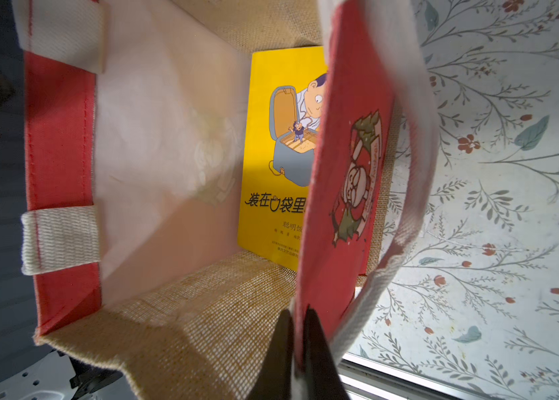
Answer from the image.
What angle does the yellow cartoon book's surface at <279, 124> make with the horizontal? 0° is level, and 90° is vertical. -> 4°
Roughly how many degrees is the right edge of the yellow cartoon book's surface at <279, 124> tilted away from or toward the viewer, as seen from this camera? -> Toward by 31°
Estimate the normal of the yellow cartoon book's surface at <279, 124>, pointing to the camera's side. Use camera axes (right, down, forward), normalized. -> x=-0.51, y=0.11, z=-0.86
